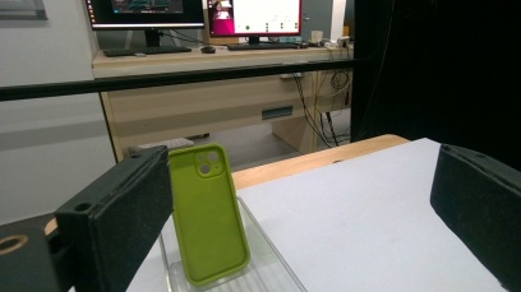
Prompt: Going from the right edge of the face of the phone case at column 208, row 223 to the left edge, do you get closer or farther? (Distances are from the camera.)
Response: Closer

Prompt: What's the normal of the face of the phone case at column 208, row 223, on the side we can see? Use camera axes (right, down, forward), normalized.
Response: (0.31, -0.16, -0.94)

